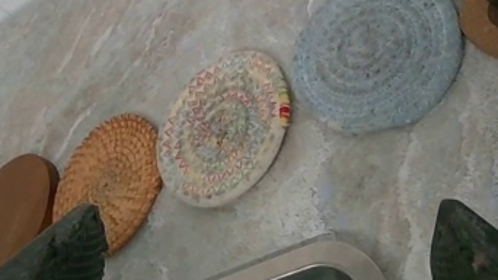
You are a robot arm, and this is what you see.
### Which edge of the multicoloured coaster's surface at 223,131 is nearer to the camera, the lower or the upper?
lower

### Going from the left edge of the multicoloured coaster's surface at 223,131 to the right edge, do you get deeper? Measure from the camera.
nope

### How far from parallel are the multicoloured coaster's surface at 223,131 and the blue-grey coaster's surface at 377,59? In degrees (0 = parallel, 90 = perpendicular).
1°

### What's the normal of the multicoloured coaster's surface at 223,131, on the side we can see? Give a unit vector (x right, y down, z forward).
(-0.57, -0.39, -0.73)

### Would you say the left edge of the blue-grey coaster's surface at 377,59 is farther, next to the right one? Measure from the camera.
yep

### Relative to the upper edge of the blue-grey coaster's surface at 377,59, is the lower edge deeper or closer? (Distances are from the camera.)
closer

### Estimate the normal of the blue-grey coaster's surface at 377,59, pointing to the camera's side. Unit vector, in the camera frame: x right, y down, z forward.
(-0.58, -0.37, -0.73)

